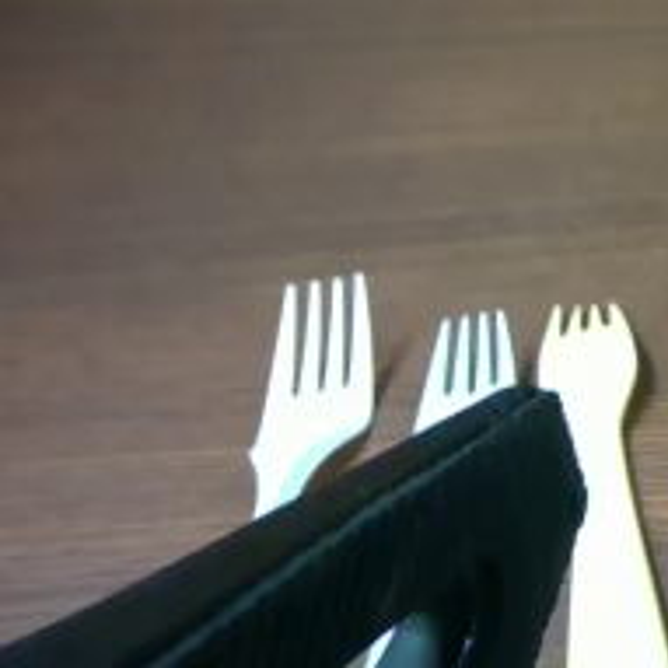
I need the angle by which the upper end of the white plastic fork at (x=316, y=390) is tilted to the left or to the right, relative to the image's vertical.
Right by 19 deg
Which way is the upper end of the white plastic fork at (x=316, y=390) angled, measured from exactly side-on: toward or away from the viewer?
Away
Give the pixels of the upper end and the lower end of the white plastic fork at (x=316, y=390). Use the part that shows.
(x=356, y=273) and (x=272, y=516)
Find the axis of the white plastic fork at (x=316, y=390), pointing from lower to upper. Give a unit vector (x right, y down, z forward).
x=0.14, y=-0.60, z=0.79
